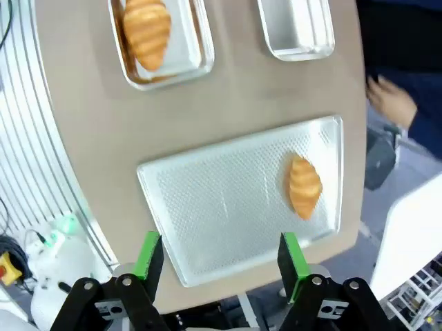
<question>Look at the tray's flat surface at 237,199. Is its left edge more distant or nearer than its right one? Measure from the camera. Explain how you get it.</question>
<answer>Normal (right, down, forward): [0.23, 0.34, -0.91]
Result: nearer</answer>
